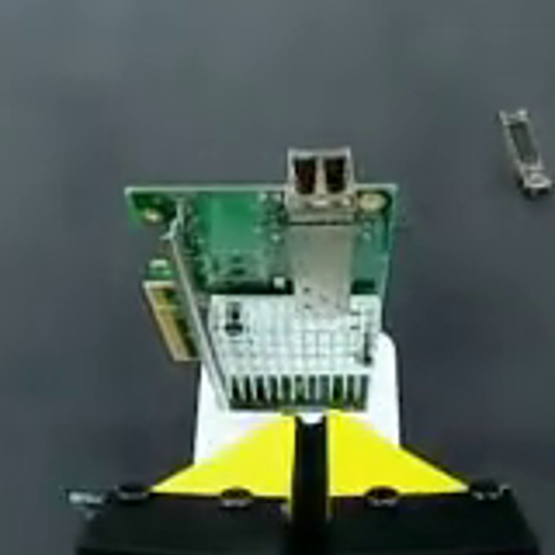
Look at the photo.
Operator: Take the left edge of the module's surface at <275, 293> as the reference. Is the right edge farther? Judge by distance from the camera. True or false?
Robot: false
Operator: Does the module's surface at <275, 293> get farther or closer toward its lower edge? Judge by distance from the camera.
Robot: farther
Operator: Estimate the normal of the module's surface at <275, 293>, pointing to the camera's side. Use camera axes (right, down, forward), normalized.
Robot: [-0.09, 0.84, -0.53]
